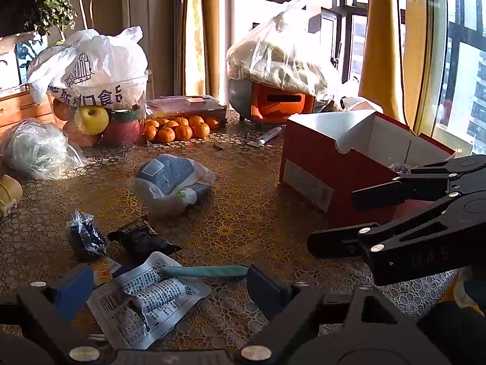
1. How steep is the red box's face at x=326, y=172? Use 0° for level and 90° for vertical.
89°
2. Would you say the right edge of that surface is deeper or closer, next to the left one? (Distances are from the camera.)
Closer
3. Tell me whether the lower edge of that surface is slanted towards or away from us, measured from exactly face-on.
Away
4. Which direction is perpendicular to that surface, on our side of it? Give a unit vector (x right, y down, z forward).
x=-0.81, y=0.20, z=-0.55
